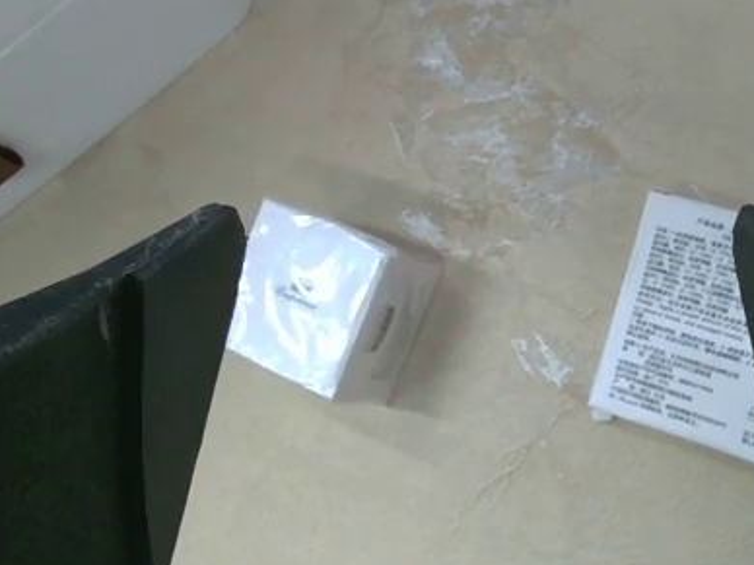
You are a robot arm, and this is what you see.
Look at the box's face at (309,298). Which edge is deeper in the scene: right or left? the left edge
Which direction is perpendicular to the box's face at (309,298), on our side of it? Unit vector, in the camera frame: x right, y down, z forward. [-0.42, -0.15, -0.90]
